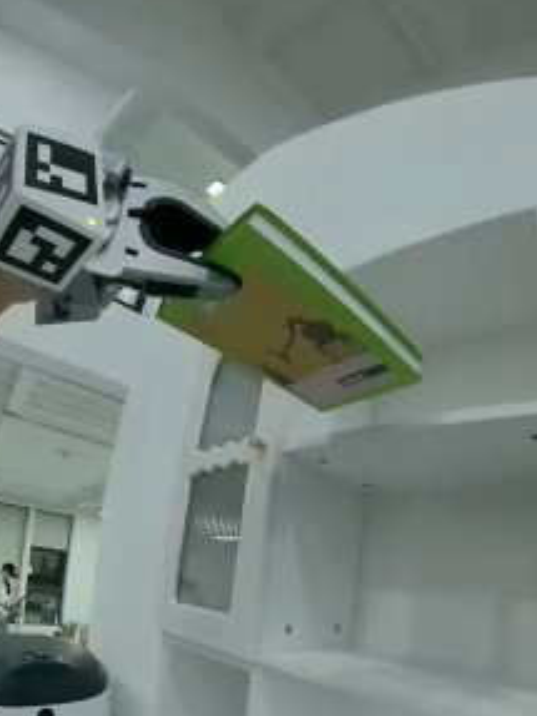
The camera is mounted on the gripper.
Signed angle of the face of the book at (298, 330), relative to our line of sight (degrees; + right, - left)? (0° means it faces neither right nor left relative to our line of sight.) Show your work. Normal (right, down, forward): (-0.14, 0.78, -0.61)
Result: -9
